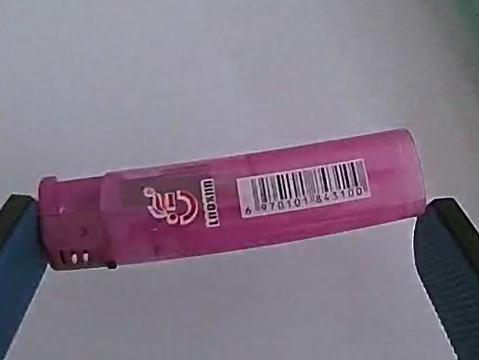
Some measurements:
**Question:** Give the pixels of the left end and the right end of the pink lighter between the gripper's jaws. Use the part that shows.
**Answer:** (38,226) and (422,172)

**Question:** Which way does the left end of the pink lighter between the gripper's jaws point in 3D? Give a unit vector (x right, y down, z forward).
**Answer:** [-0.99, 0.14, 0.00]

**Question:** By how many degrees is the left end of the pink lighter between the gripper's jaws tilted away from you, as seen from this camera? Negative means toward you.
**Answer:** 1

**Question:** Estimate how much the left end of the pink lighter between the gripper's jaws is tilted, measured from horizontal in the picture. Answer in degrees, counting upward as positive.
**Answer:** -8

